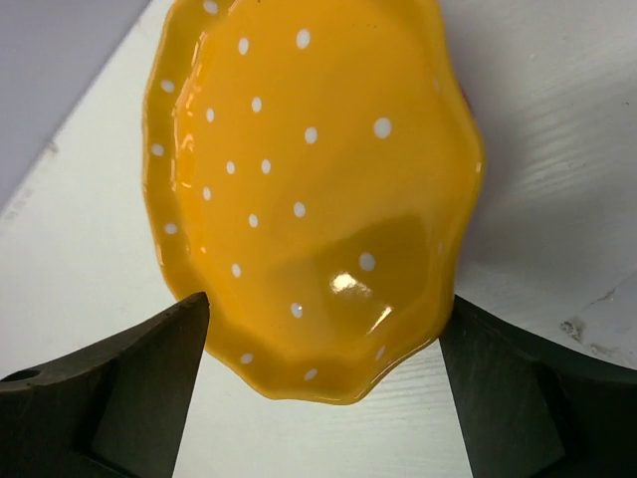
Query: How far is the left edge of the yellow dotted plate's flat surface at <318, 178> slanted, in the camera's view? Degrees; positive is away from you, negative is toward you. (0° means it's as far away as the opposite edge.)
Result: 37
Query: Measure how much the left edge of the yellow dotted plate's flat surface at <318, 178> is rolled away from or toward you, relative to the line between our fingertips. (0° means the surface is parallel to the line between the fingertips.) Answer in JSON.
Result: {"direction": "away", "degrees": 36}
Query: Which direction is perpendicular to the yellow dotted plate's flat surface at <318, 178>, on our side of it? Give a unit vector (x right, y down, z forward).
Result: (-0.60, 0.14, -0.79)
